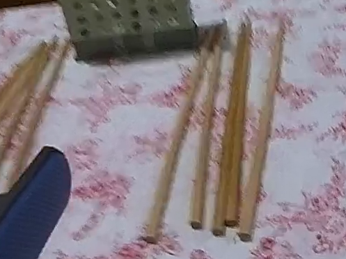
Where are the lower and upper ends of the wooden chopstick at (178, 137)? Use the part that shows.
(148, 242) and (210, 31)
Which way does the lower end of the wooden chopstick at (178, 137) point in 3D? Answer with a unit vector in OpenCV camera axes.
x=-0.22, y=0.66, z=-0.72
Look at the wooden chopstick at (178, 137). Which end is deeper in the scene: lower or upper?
Upper.
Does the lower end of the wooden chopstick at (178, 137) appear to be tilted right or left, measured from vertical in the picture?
Left.
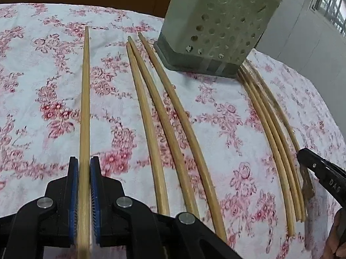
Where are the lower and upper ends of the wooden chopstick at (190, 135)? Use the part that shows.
(222, 243) and (138, 32)
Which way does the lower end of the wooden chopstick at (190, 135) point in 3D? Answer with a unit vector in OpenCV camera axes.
x=0.34, y=0.83, z=-0.44
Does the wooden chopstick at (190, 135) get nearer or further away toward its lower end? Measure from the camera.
Nearer.
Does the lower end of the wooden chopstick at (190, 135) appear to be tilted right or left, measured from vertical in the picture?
Right.
